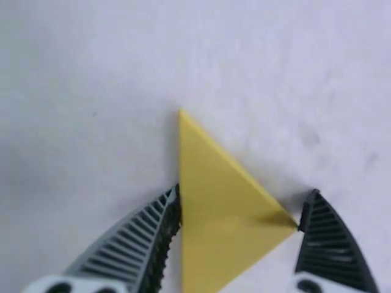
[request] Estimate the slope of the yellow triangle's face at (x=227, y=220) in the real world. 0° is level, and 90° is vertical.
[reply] 2°.
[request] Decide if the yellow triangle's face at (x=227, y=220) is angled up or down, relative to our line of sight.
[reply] Down.
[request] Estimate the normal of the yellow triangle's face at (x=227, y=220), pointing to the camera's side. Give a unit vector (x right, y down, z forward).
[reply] [-0.12, 0.30, -0.95]
